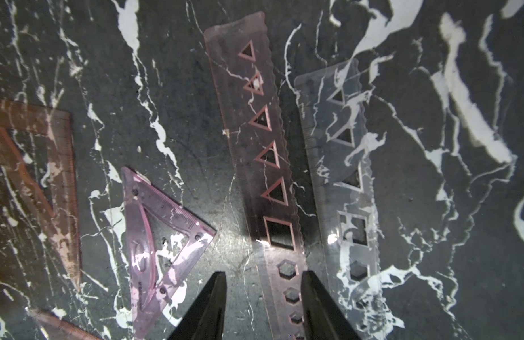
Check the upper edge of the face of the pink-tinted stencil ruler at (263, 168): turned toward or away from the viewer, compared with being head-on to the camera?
toward
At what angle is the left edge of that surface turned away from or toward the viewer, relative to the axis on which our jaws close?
away by 6 deg
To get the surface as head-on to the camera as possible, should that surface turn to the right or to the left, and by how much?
turn it right by 6 deg
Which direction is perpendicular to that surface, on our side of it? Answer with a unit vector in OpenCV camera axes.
[-0.12, 0.22, -0.97]
